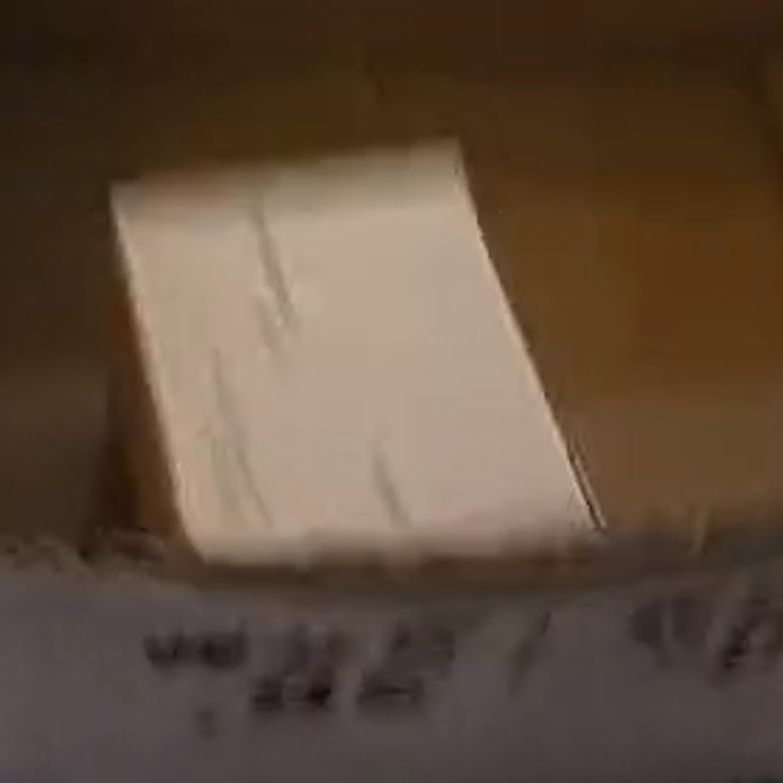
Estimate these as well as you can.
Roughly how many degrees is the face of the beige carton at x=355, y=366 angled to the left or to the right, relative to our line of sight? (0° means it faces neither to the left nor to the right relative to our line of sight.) 7 degrees to the right
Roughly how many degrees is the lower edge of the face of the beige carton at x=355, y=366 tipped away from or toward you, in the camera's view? 31 degrees toward me
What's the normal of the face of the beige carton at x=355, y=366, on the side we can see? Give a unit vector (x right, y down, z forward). (0.12, -0.50, -0.86)
